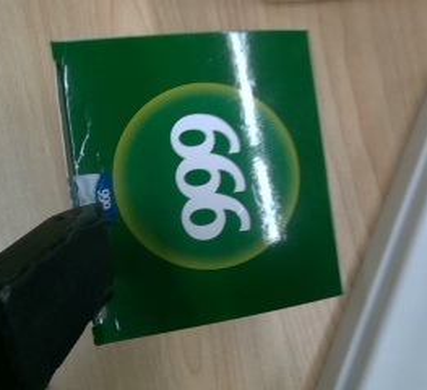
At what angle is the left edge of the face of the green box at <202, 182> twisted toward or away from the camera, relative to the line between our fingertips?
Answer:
10 deg toward
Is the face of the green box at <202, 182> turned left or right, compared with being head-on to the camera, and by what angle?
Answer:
2 deg right
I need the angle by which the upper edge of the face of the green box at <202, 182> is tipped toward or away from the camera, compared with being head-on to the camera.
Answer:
3 deg away
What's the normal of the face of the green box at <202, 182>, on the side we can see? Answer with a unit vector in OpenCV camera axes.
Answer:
[0.07, -0.01, -1.00]
